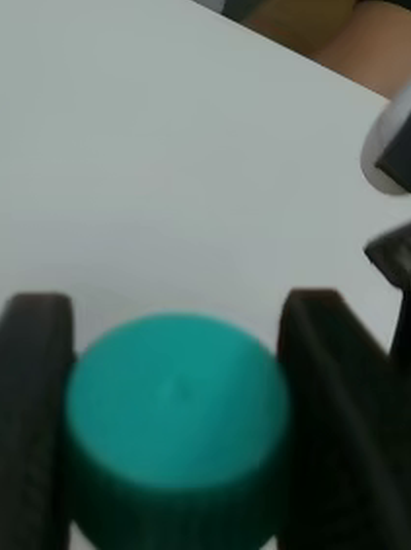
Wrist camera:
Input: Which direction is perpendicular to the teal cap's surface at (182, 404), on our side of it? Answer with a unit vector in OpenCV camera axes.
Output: (0.12, -0.77, -0.63)
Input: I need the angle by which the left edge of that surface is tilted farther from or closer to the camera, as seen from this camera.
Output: closer to the camera by 9 deg
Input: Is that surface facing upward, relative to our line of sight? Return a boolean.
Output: true
